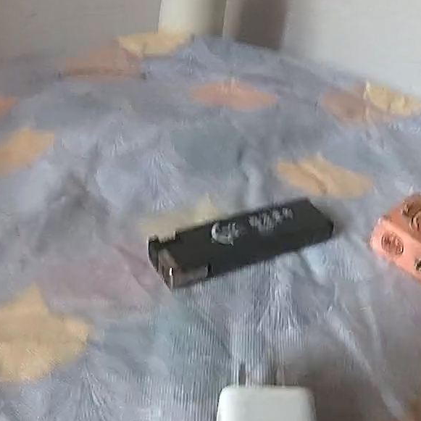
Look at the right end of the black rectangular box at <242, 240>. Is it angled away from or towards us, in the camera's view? away from us
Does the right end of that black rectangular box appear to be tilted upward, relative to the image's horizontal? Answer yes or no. yes
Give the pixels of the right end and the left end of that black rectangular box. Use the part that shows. <334, 214> and <152, 269>
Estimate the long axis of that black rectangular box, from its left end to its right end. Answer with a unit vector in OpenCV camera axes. (0.88, -0.24, 0.40)
